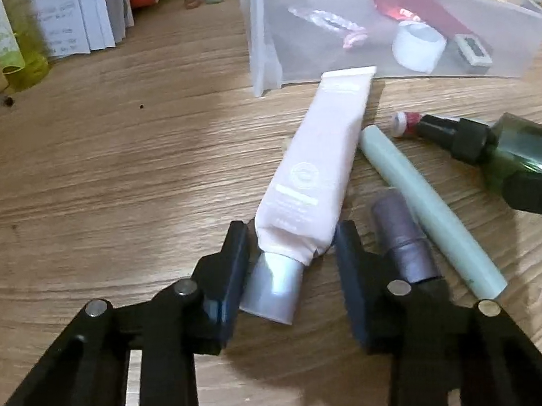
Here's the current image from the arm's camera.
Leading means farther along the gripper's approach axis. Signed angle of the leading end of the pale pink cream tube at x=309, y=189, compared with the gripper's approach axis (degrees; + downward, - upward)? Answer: -35
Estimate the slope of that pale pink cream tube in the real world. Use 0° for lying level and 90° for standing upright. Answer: 0°
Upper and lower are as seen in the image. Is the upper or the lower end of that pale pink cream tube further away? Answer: upper
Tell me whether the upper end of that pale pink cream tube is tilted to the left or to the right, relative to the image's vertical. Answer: right
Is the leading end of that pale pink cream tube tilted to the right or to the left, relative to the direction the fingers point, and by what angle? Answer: right by 23°
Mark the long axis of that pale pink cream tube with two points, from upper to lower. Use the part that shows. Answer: x=354, y=60 and x=260, y=316
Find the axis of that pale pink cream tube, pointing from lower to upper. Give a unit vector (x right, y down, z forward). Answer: (0.36, -0.82, 0.45)
